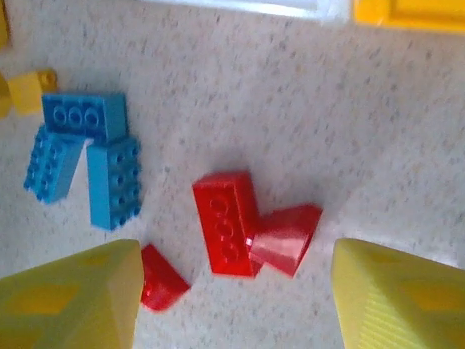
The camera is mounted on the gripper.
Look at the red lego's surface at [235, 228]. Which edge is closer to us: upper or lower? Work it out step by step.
Normal (right, down, forward): [-0.39, 0.31, -0.87]
Result: Upper
